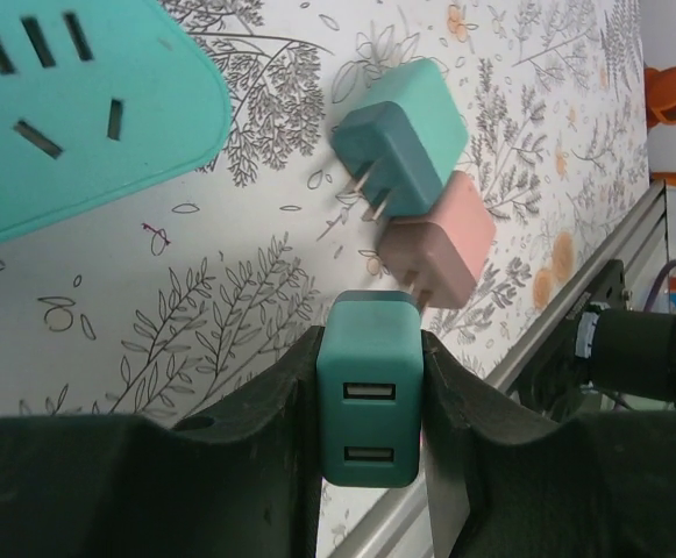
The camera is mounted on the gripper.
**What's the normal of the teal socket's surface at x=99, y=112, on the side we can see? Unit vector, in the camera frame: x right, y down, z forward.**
[0.68, 0.13, -0.72]

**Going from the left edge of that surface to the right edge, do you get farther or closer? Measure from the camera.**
farther

